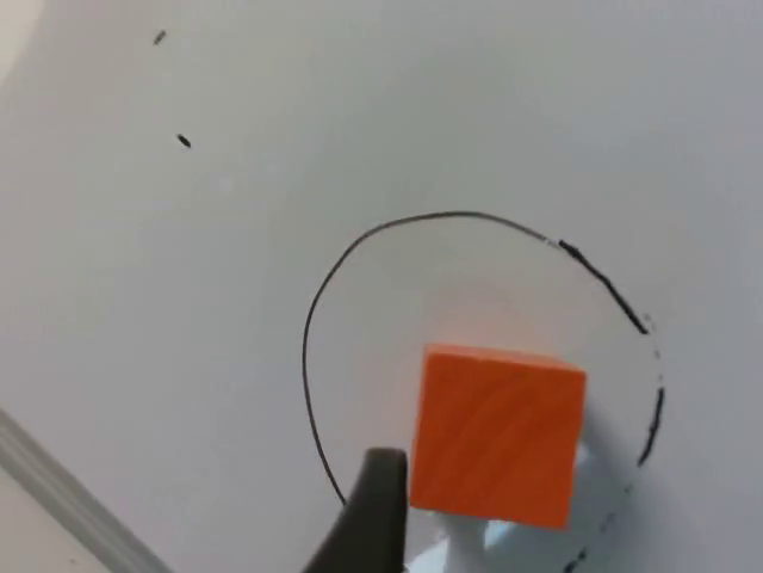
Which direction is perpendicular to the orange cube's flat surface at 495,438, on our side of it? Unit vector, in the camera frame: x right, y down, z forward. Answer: [-0.07, 0.03, -1.00]
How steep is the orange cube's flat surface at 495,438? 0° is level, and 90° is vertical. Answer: 2 degrees
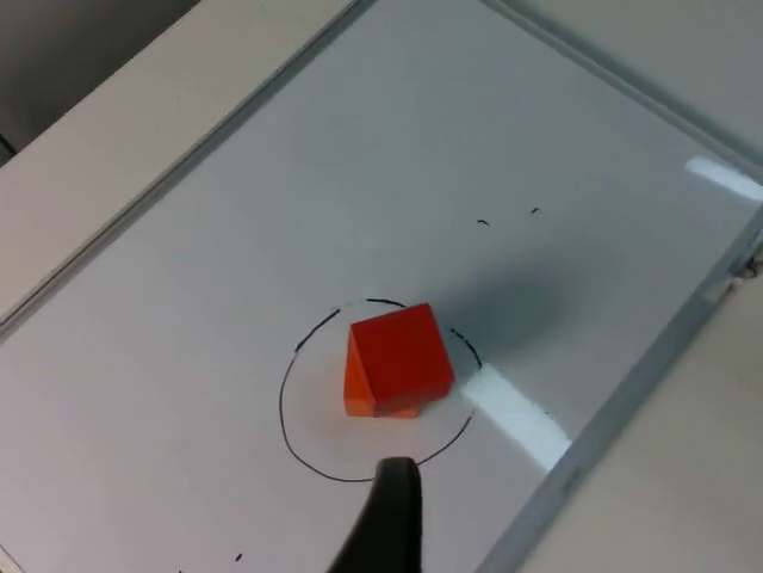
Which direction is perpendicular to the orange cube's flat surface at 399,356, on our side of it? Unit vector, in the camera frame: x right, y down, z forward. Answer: [-0.03, -0.36, -0.93]
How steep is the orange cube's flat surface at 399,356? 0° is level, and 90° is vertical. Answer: 1 degree
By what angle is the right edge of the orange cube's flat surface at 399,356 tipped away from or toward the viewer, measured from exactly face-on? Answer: 0 degrees
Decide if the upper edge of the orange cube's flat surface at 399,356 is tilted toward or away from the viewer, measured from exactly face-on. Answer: away from the viewer
